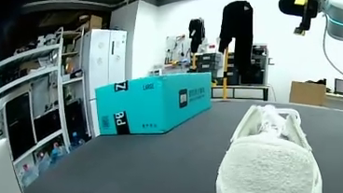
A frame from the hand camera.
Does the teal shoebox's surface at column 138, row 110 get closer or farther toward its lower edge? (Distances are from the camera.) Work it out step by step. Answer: Normal (right, down, forward): [-0.47, 0.13, -0.87]
Result: Farther.
